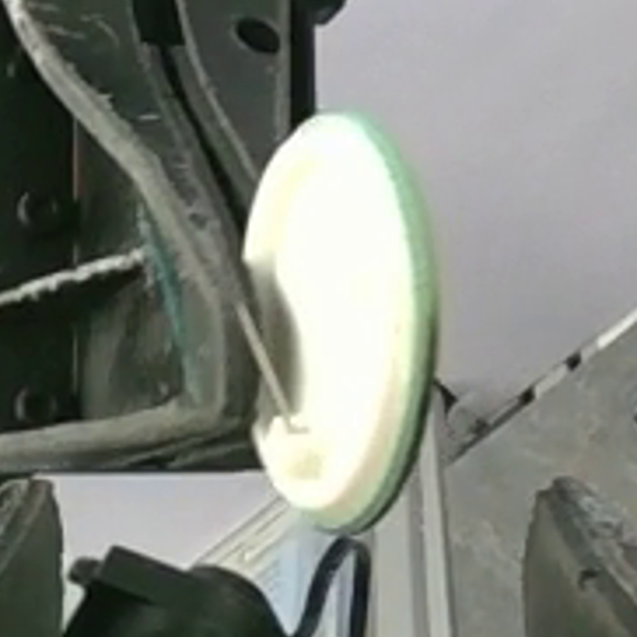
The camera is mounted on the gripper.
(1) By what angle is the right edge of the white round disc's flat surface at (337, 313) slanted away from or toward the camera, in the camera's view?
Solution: 64° toward the camera
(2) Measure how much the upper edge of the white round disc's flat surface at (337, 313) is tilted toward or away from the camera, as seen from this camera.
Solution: 6° away from the camera
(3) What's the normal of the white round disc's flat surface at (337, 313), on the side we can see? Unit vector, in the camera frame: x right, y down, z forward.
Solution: (-0.90, -0.04, -0.43)
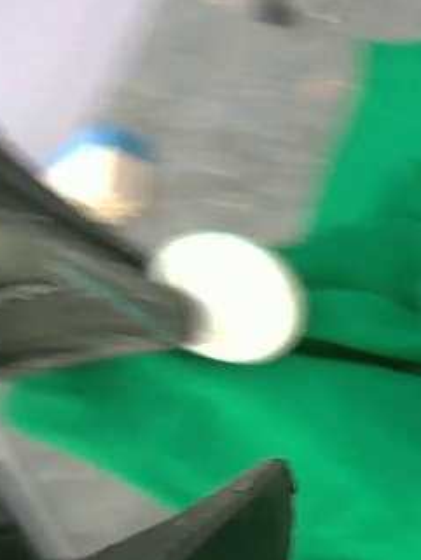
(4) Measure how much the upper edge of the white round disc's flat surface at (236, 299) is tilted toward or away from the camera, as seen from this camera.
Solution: 22° toward the camera
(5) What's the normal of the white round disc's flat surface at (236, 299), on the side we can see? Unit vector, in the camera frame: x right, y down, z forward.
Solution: (-0.36, 0.33, -0.88)
